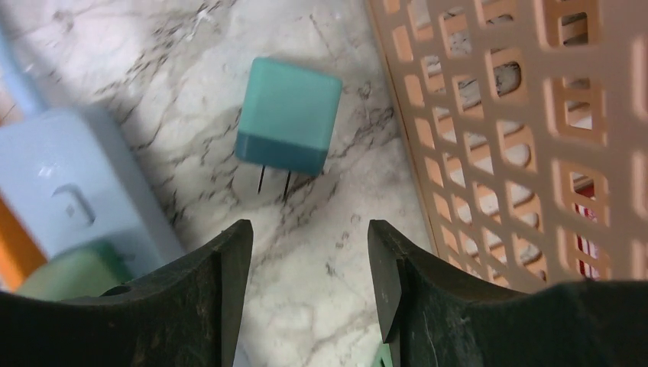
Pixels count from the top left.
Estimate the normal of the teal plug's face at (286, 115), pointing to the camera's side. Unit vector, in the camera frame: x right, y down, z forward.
[0.16, 0.26, -0.95]
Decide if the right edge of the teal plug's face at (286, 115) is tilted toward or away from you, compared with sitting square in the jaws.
Away
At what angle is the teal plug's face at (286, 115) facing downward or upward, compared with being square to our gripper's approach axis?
35° up
